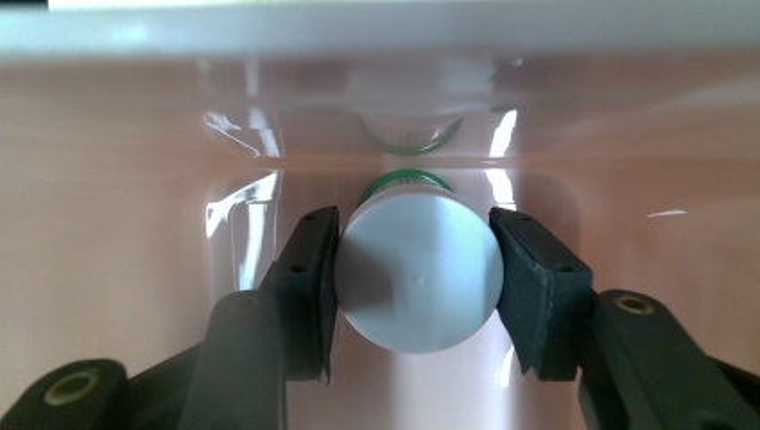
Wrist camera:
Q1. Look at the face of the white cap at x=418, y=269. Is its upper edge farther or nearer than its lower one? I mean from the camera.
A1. Nearer.

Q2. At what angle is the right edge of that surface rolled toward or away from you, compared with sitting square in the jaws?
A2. 0°.

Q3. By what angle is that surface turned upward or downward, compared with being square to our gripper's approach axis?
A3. Upward by 5°.

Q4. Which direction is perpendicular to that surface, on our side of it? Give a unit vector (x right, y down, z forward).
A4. x=0.02, y=0.22, z=-0.98

